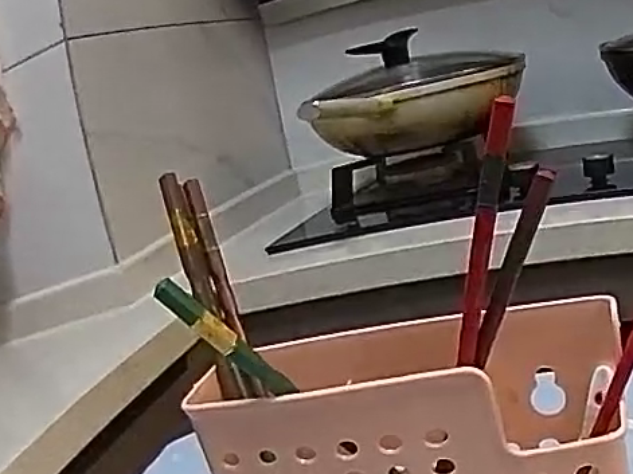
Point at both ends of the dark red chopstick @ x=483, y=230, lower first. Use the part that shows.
x=465, y=366 and x=504, y=95
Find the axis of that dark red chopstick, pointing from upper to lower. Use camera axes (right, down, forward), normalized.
(-0.03, 0.95, 0.30)
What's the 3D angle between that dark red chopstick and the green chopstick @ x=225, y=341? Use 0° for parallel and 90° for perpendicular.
45°
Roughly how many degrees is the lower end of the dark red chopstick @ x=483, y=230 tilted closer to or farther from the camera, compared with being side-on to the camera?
Farther by 17°
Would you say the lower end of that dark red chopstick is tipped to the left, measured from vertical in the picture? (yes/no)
Yes
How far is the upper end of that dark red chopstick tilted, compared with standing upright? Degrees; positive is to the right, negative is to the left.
16
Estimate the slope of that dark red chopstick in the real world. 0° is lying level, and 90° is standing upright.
73°
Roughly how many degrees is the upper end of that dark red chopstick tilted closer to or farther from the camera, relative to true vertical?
Closer by 4°
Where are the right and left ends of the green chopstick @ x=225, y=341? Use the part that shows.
x=294, y=398 and x=157, y=283
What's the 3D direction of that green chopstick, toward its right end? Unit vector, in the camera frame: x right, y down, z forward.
(0.69, 0.67, 0.28)
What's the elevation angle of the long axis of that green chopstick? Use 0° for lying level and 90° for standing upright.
59°
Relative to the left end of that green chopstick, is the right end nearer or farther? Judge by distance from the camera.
Farther
